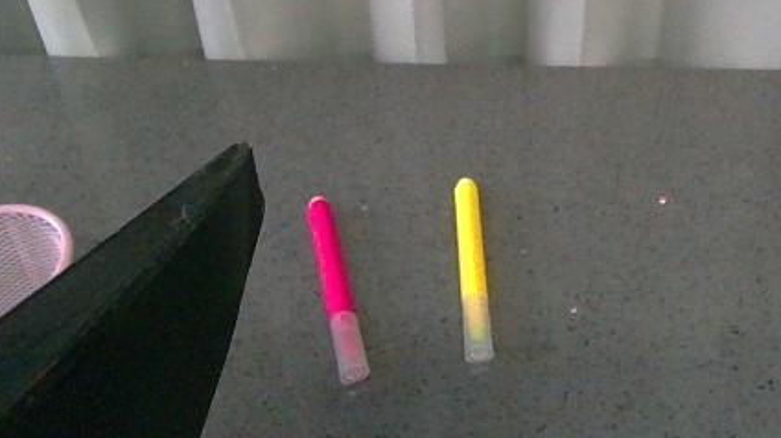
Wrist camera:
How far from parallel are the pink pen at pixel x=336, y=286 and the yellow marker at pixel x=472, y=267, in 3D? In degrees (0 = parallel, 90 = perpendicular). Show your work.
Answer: Ends: upper x=317, y=197; lower x=356, y=382
Axis, lower to upper (right, down, forward): x=-0.24, y=-0.73, z=0.64
Other ends: upper x=465, y=179; lower x=480, y=361
Other axis, lower to upper: x=0.00, y=-0.82, z=0.58
Result: 15 deg
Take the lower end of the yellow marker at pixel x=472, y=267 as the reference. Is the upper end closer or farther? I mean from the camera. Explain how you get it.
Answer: Ends: upper x=465, y=179; lower x=480, y=361
Axis, lower to upper (right, down, forward): x=0.00, y=-0.82, z=0.58
Result: Farther
